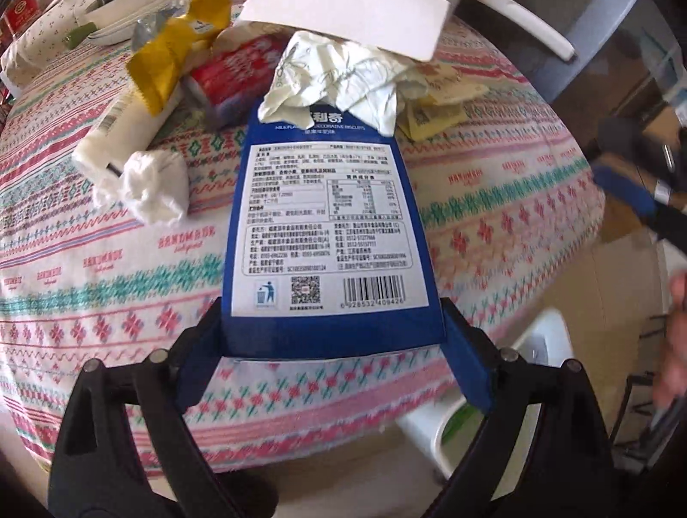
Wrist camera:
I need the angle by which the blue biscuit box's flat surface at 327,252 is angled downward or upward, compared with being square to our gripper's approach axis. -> 44 deg up.
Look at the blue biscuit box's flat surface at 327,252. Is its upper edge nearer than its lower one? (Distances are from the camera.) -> No.
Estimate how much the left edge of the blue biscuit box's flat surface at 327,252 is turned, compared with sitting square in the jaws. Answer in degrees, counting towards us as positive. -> 3
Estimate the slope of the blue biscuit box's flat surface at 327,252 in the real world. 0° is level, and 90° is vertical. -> 11 deg.
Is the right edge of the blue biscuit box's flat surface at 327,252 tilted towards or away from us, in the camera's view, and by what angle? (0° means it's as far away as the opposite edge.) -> 4 deg away.
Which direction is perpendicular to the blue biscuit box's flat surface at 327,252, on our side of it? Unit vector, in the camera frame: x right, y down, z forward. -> x=0.11, y=-0.38, z=-0.92
